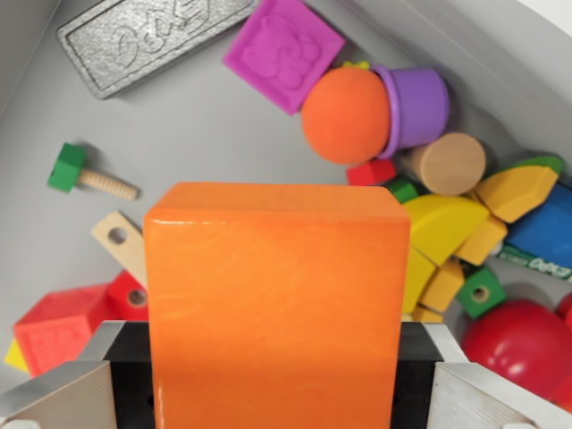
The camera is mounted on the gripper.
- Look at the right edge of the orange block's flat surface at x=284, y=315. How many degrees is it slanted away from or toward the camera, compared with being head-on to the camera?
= 0 degrees
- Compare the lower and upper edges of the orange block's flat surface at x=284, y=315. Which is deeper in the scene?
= the lower edge
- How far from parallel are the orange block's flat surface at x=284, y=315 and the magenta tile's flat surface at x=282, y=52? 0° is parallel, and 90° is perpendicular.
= 7 degrees
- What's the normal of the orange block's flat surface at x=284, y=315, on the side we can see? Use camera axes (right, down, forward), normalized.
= [0.01, 0.30, -0.95]
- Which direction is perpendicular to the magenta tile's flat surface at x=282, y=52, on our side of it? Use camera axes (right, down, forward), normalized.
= [0.05, 0.19, -0.98]
